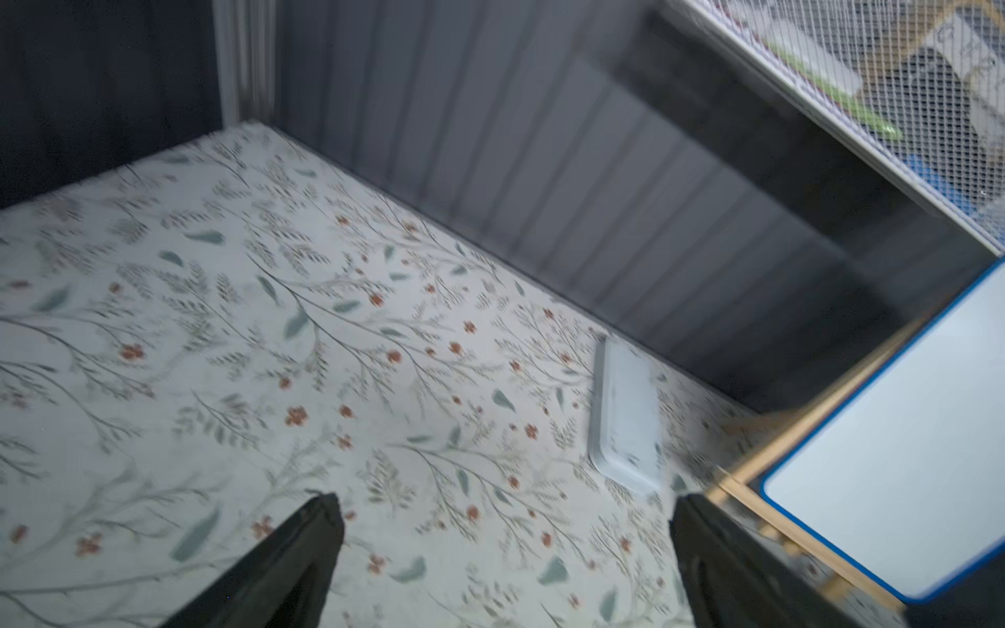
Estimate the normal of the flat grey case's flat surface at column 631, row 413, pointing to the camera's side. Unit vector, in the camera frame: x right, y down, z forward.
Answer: [0.42, -0.62, -0.66]
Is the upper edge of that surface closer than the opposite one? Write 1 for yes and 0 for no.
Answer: 0
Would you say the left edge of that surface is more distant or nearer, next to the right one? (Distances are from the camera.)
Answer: nearer
